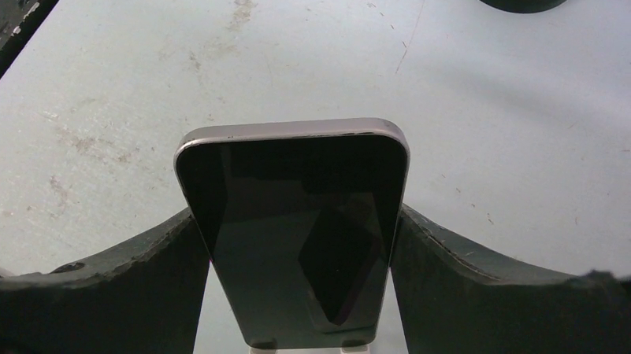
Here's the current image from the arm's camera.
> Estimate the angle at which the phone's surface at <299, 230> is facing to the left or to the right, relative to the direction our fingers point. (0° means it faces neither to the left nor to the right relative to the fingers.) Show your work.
Normal (right, down, forward): [0.04, 0.66, -0.75]
Fingers: [-0.03, -0.79, 0.61]
Result: To the right by 1 degree
